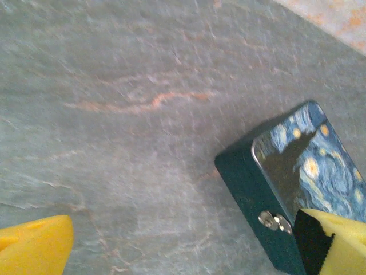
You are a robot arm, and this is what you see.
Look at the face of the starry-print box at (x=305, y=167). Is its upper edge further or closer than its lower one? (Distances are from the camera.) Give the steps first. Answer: Normal (right, down, forward): (0.39, -0.23, -0.89)
Result: Further.
